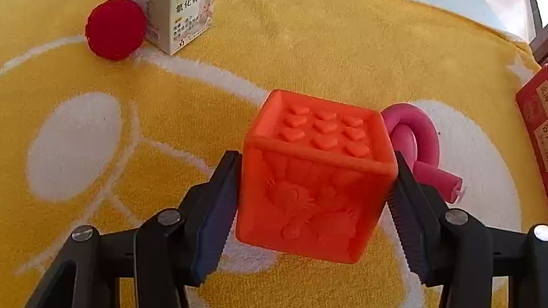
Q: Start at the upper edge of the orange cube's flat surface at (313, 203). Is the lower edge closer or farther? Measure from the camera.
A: Farther.
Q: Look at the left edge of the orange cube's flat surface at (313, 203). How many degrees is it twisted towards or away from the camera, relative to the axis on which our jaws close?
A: 3 deg away.
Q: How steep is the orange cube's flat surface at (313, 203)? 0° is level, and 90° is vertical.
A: 58 deg.
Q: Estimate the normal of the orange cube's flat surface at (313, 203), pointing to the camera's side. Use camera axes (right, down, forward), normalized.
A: (-0.15, 0.46, -0.88)
